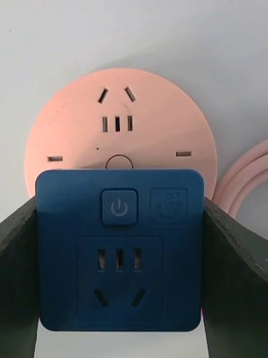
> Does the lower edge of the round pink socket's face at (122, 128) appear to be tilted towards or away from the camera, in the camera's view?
towards the camera
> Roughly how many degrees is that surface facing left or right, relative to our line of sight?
left by 3 degrees
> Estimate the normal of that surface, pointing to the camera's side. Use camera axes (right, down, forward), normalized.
(-0.01, -0.08, -1.00)
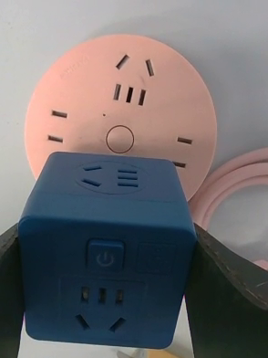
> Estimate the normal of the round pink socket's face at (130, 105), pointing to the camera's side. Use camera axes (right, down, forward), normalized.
(0.06, 0.15, -0.99)
